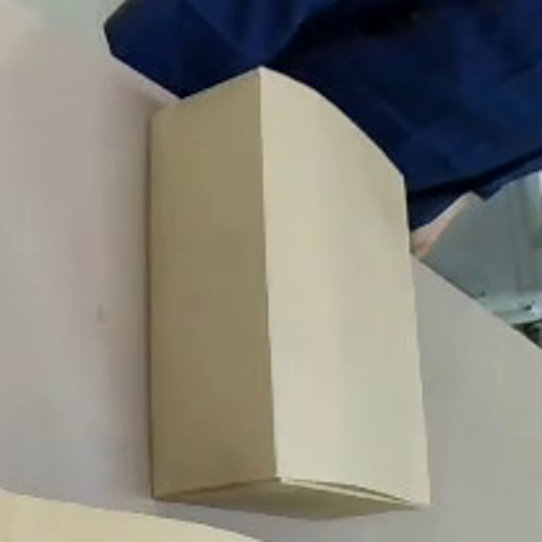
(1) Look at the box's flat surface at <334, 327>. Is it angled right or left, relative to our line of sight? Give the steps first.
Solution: Normal (right, down, forward): x=0.81, y=-0.24, z=-0.53
Result: right
